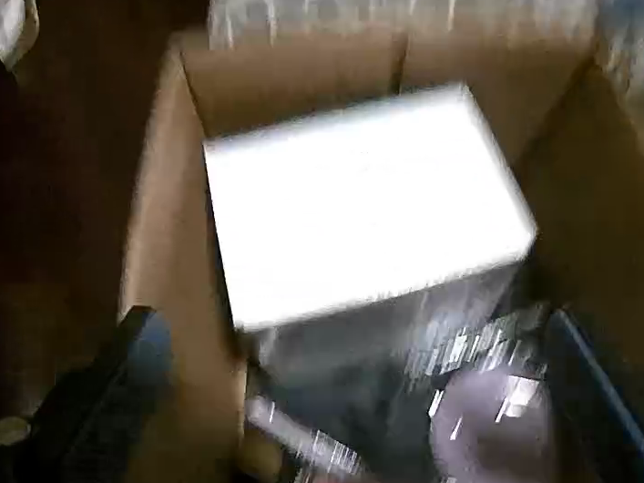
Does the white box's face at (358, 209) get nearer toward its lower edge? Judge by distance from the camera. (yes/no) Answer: Yes
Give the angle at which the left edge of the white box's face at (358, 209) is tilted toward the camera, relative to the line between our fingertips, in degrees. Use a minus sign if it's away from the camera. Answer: 1
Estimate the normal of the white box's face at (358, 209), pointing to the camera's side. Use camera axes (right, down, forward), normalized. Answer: (-0.03, -0.39, -0.92)
